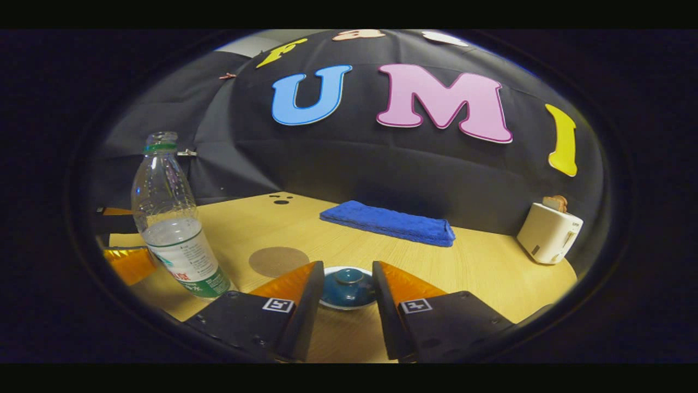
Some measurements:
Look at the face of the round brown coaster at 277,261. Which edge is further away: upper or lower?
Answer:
upper
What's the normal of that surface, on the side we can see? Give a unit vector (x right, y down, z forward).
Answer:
(0.08, -0.97, -0.21)
